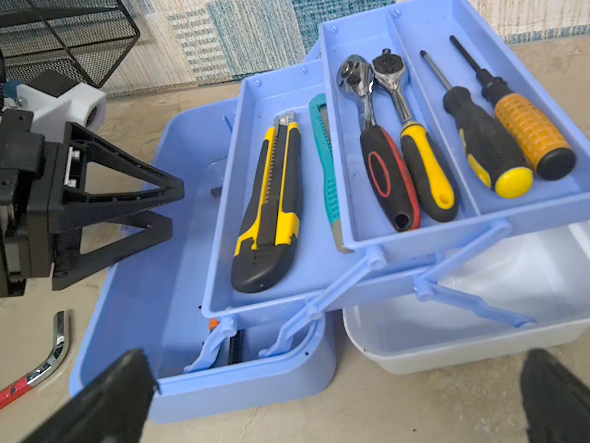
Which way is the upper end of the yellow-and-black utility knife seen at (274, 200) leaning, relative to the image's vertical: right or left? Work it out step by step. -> Ends: upper (289, 111); lower (258, 295)
Result: right
